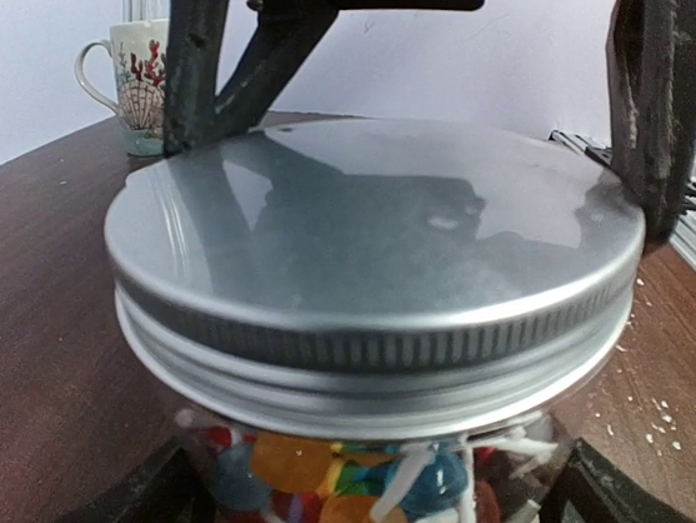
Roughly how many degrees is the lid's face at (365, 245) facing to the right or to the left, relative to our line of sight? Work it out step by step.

Normal (right, down, forward): (-0.04, -0.87, -0.50)
Result: 3° to the left

